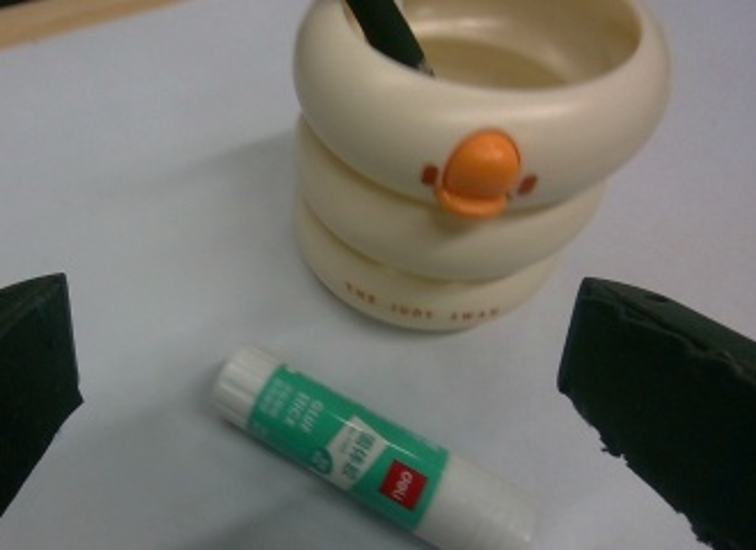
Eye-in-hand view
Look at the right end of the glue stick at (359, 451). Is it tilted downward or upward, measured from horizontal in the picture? down
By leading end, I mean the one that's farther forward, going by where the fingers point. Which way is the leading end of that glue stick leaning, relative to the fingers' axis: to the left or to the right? left
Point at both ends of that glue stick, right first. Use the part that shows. (531, 546) and (217, 372)
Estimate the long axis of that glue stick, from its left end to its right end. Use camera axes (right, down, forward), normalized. x=0.91, y=0.41, z=-0.11
